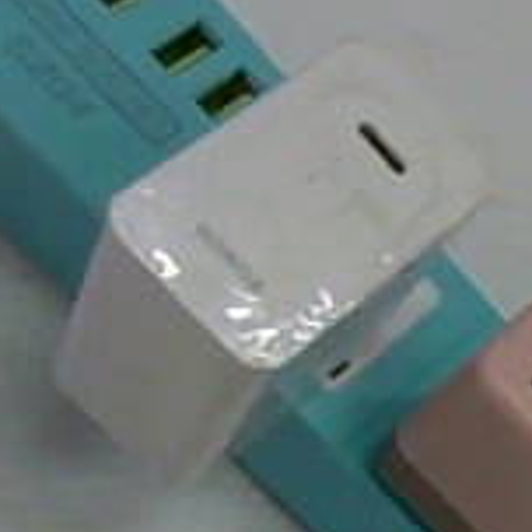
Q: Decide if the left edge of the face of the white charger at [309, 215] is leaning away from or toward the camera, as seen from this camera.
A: toward the camera
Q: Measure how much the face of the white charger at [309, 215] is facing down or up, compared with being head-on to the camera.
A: 28 degrees up
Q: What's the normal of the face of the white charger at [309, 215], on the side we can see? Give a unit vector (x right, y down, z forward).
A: (0.27, -0.43, -0.86)
